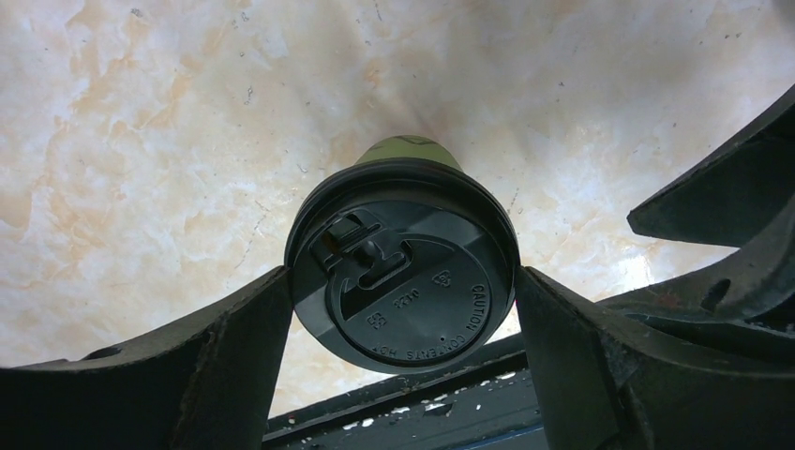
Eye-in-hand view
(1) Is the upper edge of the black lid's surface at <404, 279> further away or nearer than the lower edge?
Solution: nearer
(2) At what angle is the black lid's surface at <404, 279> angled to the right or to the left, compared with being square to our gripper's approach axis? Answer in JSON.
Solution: {"direction": "none", "degrees": 0}
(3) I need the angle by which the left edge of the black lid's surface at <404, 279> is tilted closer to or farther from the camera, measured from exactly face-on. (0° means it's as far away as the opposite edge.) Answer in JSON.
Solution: {"direction": "none", "degrees": 0}
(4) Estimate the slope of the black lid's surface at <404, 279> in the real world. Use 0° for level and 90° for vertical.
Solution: 2 degrees
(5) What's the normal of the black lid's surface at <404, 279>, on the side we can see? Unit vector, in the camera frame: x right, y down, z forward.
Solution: [-0.02, 0.42, -0.91]
